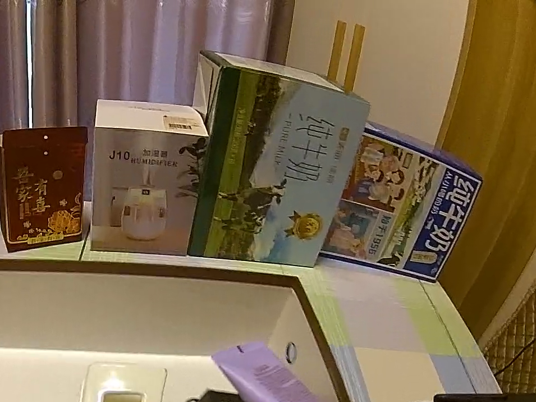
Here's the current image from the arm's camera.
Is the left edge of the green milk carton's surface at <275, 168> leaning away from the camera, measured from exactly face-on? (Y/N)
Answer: N
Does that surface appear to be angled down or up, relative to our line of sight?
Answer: down
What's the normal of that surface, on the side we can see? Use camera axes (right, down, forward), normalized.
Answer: x=0.30, y=0.49, z=-0.82
